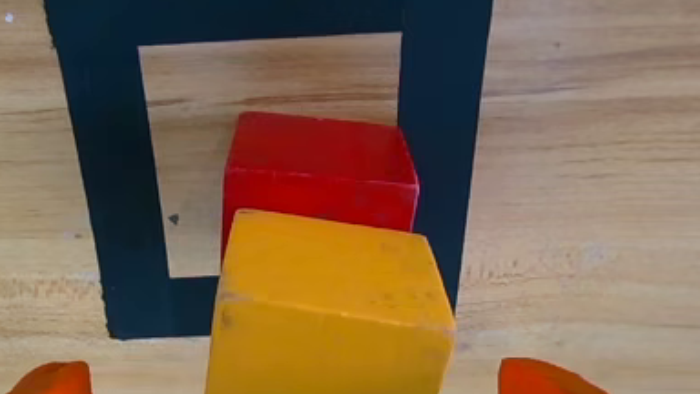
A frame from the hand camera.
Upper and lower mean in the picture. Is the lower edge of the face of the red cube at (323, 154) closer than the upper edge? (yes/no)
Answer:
yes
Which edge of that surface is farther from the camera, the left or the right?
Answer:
right
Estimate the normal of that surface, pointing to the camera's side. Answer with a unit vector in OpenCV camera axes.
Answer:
[0.13, -0.91, -0.38]
